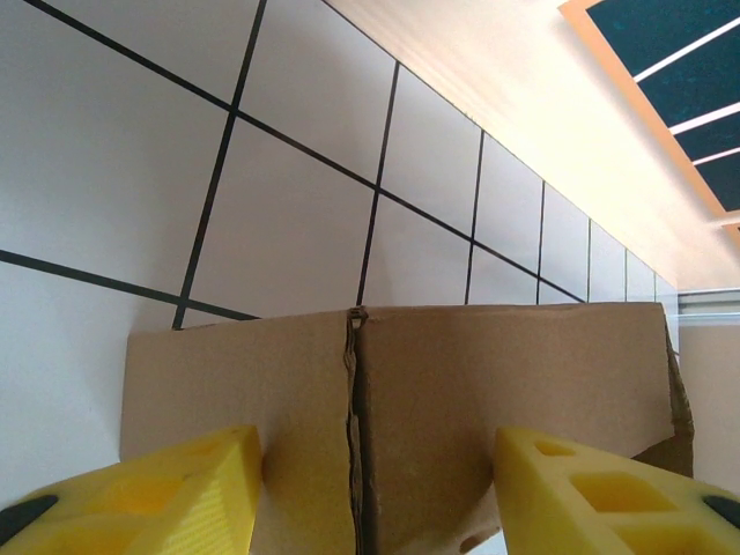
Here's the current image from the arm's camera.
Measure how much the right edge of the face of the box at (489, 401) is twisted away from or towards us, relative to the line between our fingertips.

Away by 40 degrees

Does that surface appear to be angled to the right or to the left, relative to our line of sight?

Right

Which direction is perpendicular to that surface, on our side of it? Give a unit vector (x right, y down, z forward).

(0.64, -0.18, -0.75)

